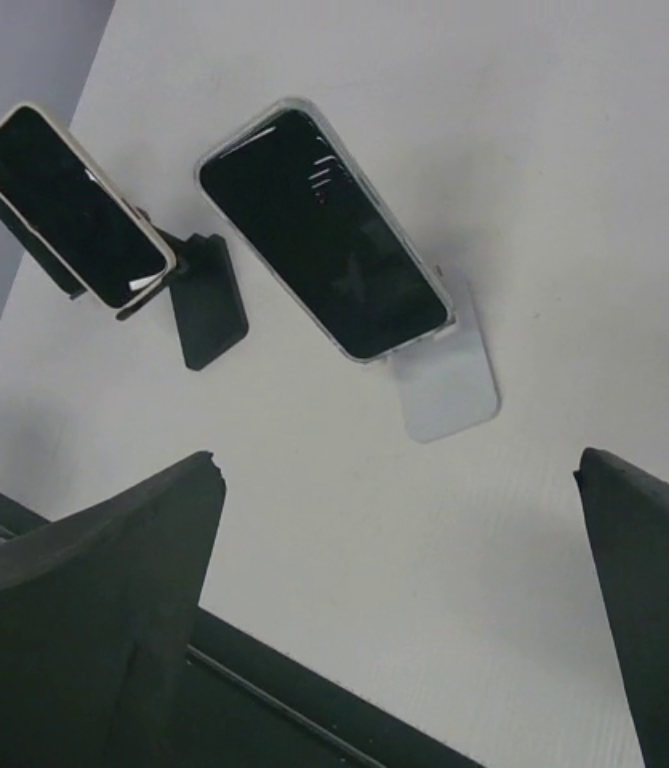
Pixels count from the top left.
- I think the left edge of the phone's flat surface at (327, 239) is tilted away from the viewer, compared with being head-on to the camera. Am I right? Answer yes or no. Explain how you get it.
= Normal (right, down, forward): [-0.12, 0.68, -0.72]
Result: Yes.
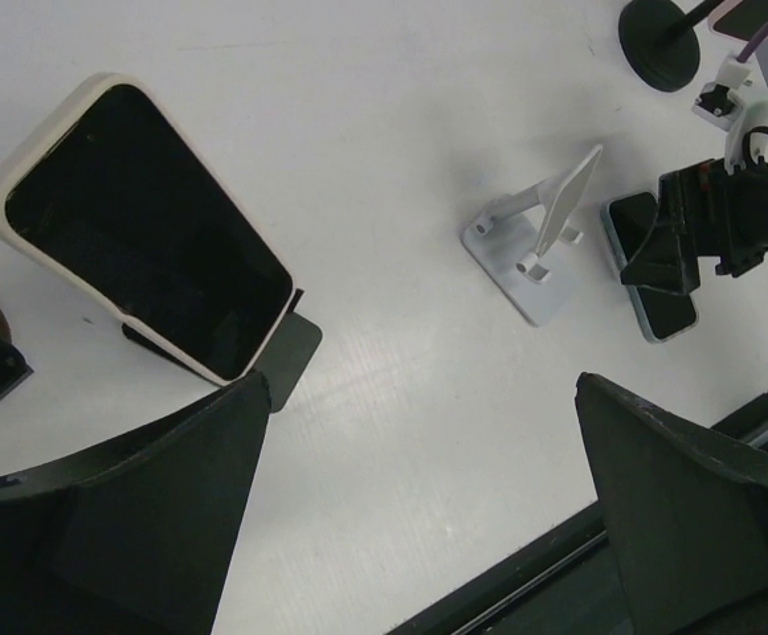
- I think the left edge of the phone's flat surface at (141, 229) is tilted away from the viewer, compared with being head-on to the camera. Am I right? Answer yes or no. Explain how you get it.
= Normal (right, down, forward): [0.85, 0.27, -0.45]
Result: No.
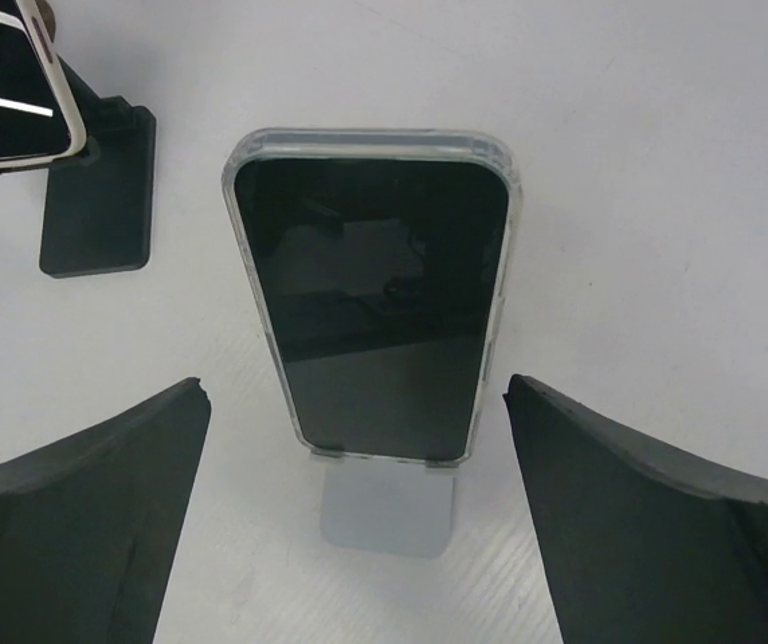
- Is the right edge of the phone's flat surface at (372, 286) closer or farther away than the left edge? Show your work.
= Normal (right, down, forward): [-0.09, 0.73, -0.68]
Result: Closer.
